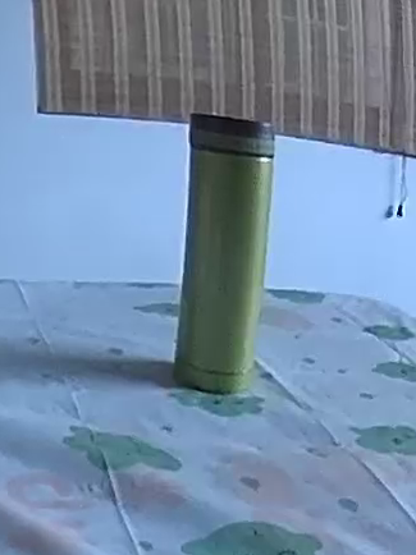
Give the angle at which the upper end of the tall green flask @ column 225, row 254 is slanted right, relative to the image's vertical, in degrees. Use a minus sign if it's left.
5
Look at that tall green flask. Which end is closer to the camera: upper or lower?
Upper.
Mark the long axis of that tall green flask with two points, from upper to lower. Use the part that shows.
column 233, row 117 and column 208, row 391
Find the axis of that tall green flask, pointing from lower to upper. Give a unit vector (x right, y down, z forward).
x=0.13, y=-0.97, z=-0.20
